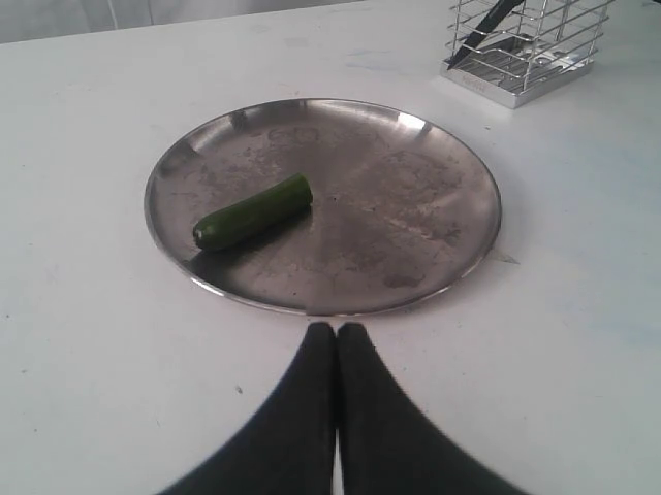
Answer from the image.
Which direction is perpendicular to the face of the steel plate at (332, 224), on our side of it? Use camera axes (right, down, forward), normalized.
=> x=0.04, y=-0.72, z=-0.69
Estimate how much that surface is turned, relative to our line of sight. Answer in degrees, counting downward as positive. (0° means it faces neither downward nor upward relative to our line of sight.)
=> -49
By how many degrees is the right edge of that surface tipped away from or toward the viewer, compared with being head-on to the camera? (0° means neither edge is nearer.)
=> away from the viewer by 4°
